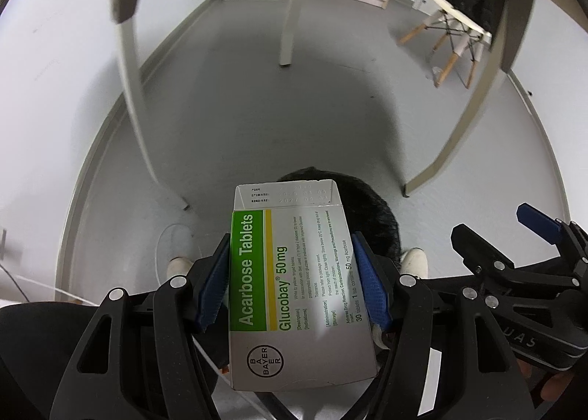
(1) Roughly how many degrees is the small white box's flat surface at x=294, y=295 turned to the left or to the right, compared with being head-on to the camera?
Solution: right by 1°
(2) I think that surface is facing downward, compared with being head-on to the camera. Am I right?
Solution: no
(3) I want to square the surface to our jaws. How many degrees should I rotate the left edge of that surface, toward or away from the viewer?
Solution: 0°
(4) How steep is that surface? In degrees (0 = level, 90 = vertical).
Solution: 20°
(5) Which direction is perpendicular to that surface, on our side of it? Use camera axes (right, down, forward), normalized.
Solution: (0.02, -0.59, -0.81)
